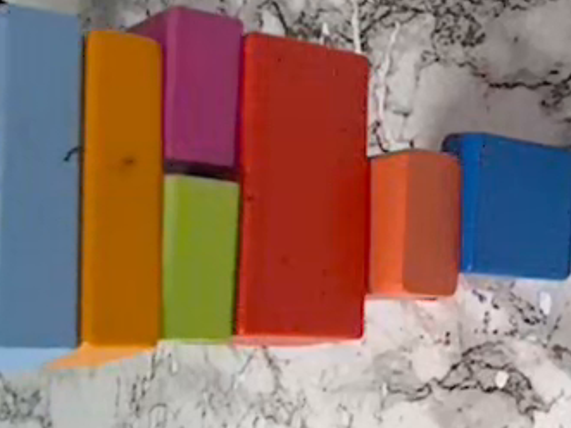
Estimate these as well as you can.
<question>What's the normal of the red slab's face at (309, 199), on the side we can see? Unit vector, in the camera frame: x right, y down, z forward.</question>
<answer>[0.47, -0.12, -0.88]</answer>
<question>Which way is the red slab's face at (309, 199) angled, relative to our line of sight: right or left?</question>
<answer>right</answer>
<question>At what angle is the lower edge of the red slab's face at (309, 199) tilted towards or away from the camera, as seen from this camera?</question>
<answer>8 deg towards</answer>
